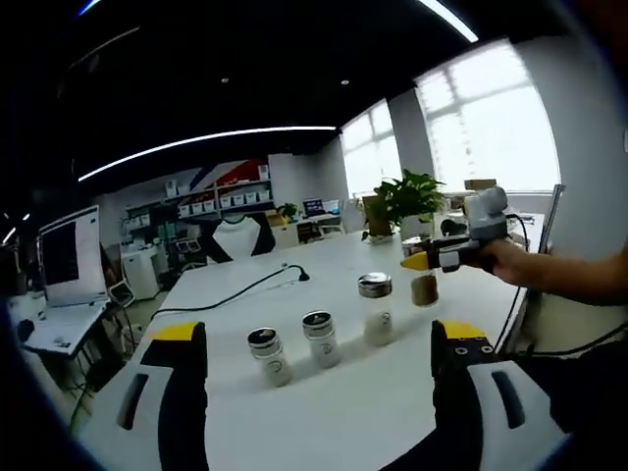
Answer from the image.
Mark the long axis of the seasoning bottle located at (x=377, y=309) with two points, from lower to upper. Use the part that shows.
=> (x=379, y=346) and (x=374, y=272)
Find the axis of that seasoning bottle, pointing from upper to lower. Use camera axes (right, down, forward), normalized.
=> (0.16, 0.98, 0.12)
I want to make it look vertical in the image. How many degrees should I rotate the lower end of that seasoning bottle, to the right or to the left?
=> turn it left by 4 degrees
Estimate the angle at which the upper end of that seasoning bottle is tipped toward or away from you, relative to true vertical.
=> away by 2 degrees
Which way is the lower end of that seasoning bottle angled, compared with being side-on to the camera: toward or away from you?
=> away
